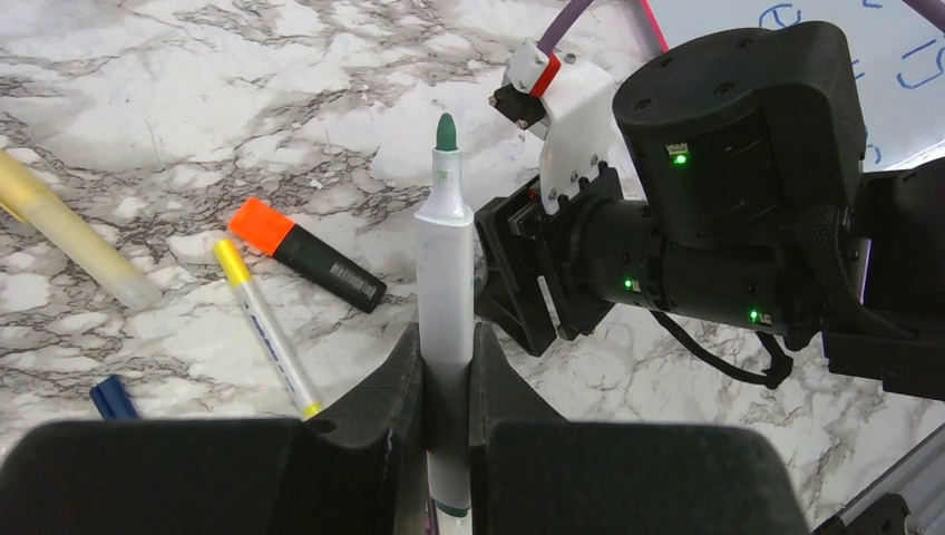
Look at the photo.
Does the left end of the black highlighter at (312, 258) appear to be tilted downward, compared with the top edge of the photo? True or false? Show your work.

Ends: left (236, 212); right (381, 300)
Result: False

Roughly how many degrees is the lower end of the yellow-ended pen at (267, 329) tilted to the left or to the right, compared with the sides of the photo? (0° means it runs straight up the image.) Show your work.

Ends: lower (315, 415); upper (219, 241)
Result: To the right by 29 degrees

